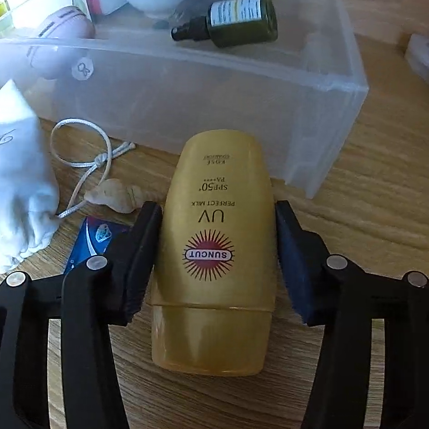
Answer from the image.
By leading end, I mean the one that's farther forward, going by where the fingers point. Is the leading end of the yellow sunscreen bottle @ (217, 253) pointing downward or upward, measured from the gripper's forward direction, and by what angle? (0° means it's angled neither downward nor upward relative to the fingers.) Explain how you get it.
Ends: upper (226, 130); lower (207, 374)
Axis, lower to upper (right, down, forward): x=0.08, y=-0.93, z=0.36
Fingers: x=0.00, y=-0.50, z=0.87
Result: up by 39 degrees
